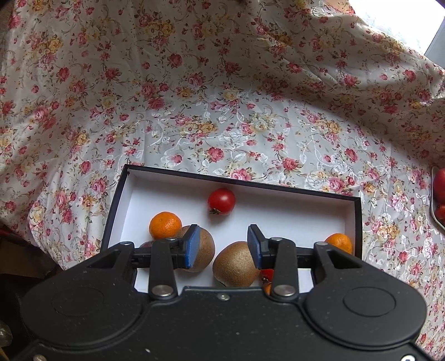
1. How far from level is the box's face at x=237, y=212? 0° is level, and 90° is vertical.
3°
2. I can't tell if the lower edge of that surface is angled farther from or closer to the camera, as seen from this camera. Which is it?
closer to the camera
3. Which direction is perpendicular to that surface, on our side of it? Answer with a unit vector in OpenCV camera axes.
x=-0.01, y=-0.36, z=-0.93
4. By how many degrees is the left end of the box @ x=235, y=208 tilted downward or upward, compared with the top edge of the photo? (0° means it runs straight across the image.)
upward by 8°
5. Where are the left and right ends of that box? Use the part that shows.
x=105, y=187 and x=365, y=222
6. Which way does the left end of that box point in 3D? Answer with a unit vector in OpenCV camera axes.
x=-0.99, y=-0.13, z=0.05
